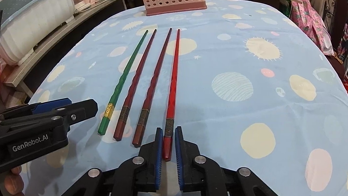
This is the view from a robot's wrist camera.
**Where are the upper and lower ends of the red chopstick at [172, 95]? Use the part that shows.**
[178, 29] and [166, 161]

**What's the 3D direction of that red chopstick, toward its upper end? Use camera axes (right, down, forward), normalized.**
[0.07, -0.77, 0.63]

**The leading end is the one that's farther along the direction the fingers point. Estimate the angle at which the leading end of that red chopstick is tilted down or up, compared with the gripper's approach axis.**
Up by 35°.

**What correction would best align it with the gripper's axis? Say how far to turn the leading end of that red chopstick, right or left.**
Turn it left by 6°.

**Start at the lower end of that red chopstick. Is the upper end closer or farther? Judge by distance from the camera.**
Farther.

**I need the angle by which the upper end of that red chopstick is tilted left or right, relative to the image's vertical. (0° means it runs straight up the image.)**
Right by 6°.

